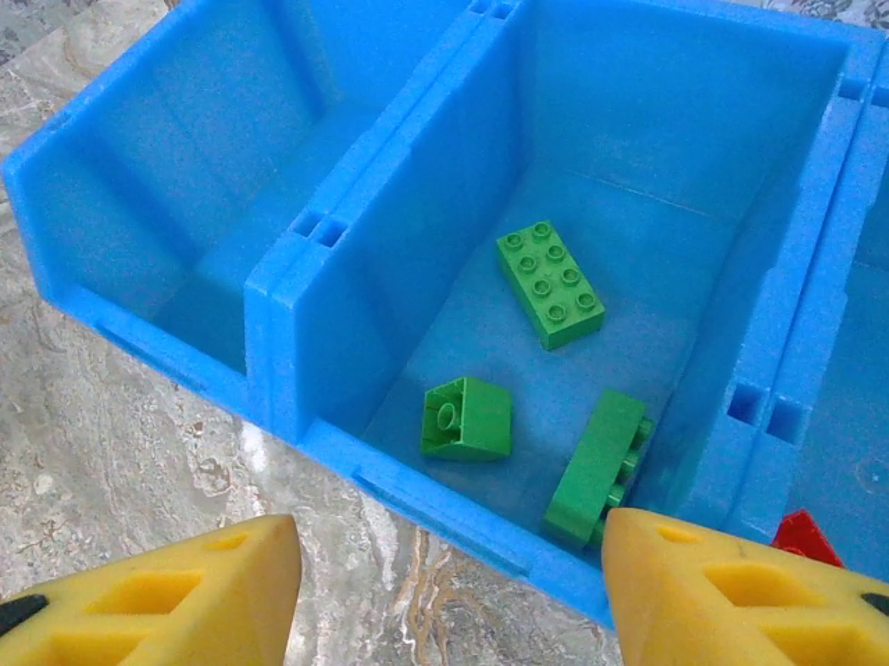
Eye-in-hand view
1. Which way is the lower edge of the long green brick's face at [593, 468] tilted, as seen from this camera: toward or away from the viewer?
toward
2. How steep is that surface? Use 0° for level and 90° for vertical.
1 degree
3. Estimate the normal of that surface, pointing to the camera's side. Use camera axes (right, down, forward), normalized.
[-0.14, -0.46, -0.88]
